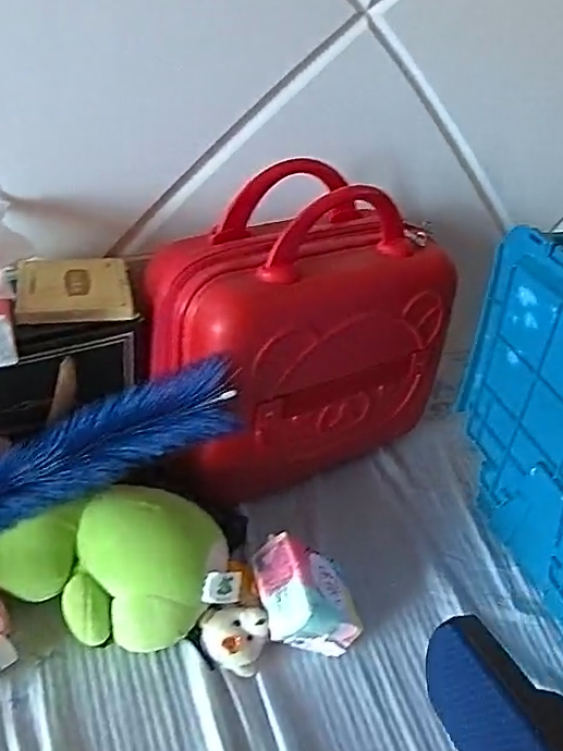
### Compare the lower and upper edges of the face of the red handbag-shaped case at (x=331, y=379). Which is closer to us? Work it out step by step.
Normal (right, down, forward): [0.58, 0.50, -0.64]
Result: Upper

